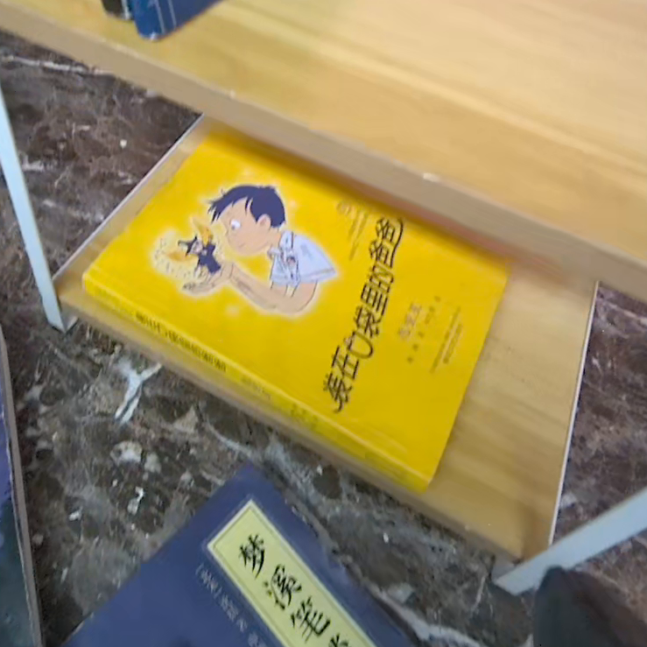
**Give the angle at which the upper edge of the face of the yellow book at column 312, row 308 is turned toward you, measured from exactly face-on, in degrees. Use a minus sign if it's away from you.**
-34

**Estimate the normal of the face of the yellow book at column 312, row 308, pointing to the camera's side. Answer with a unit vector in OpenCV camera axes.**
(0.14, -0.53, -0.84)

